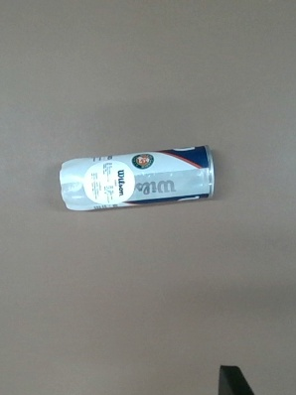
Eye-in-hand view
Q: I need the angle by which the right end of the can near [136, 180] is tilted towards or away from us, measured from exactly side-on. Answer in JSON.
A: {"direction": "towards", "degrees": 1}
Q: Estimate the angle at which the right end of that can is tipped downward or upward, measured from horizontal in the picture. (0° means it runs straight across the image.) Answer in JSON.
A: {"direction": "up", "degrees": 7}
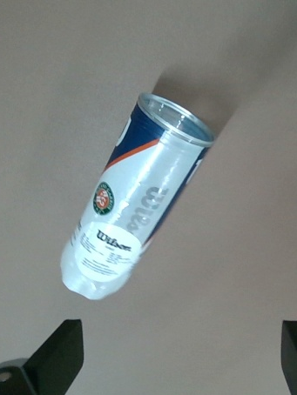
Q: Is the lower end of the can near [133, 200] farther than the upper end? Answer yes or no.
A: Yes.
